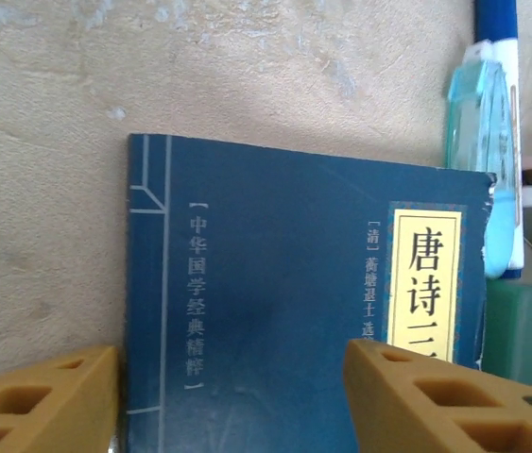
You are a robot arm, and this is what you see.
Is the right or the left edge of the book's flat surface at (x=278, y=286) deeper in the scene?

right

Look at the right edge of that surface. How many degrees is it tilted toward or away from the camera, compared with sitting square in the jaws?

away by 24°

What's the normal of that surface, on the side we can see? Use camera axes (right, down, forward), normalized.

(0.49, 0.05, -0.87)

